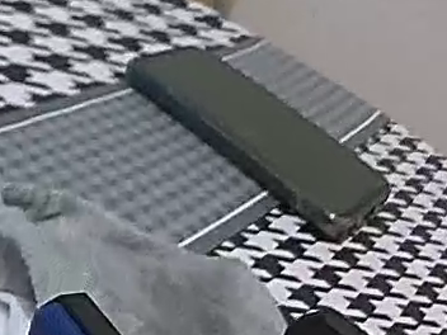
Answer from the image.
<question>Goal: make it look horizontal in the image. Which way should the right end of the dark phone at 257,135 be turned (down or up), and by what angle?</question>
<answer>Turn it up by 36°.</answer>
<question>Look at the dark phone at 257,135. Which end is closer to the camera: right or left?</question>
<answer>Right.</answer>
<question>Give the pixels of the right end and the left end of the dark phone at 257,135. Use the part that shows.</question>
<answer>371,224 and 136,51</answer>
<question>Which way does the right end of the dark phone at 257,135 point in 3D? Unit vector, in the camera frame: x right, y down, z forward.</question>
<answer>x=0.77, y=0.55, z=-0.34</answer>
